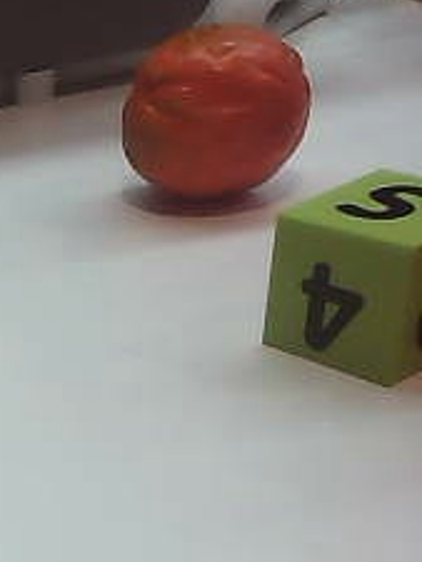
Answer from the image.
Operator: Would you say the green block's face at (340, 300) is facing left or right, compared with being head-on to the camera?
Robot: Left.
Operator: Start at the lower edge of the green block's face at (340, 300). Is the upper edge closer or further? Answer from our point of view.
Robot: Closer.
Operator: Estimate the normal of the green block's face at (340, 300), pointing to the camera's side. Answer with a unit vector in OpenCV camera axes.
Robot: (-0.64, 0.27, -0.72)
